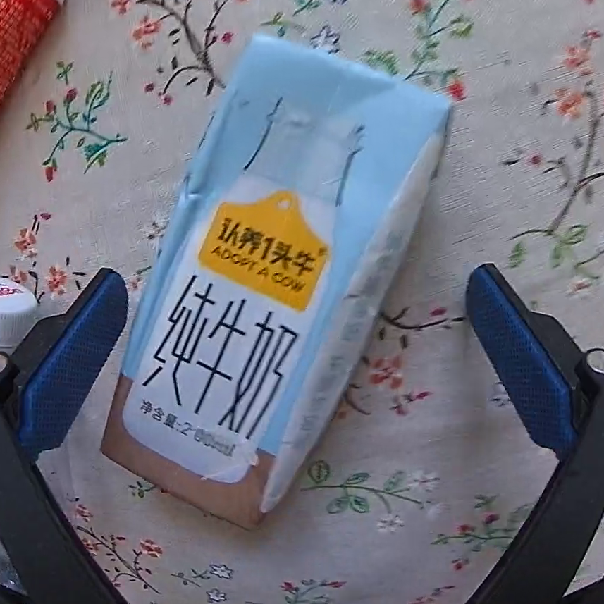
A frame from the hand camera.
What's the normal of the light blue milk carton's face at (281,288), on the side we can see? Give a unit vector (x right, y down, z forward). (-0.16, 0.15, -0.98)
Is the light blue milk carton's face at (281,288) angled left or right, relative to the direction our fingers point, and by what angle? Left by 11°.
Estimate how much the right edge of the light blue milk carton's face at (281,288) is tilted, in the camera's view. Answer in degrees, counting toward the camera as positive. 12
